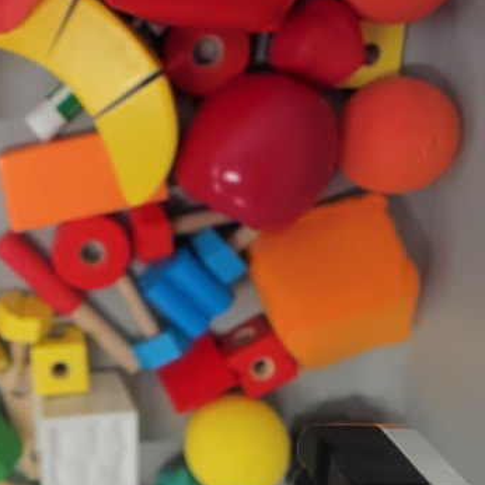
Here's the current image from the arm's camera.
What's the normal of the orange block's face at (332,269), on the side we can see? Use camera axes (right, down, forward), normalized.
(0.12, -0.23, -0.97)
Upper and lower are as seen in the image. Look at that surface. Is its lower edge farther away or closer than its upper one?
closer
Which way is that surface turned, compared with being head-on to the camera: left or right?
right
